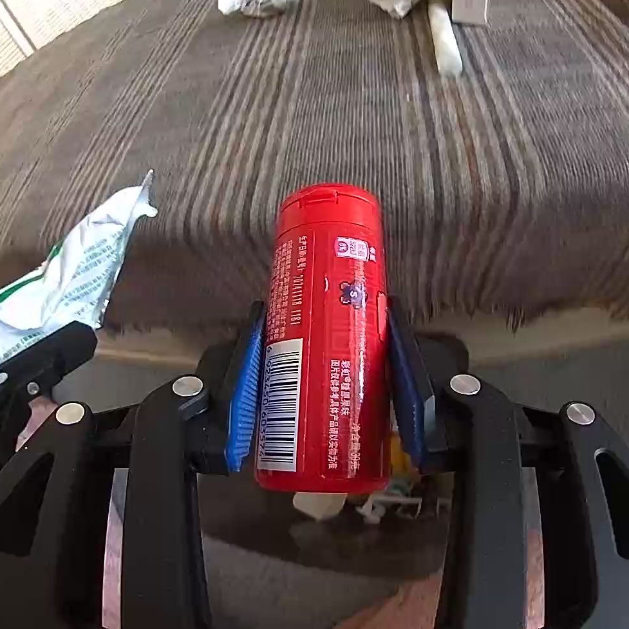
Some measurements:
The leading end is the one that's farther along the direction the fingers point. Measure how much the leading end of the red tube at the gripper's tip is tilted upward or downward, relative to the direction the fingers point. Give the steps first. Ends: upper (328, 184); lower (322, 493)
Axis, lower to upper (right, down, forward): (0.03, -0.94, 0.33)
Fingers: (0.01, -0.49, 0.87)
Result: Upward by 42°.
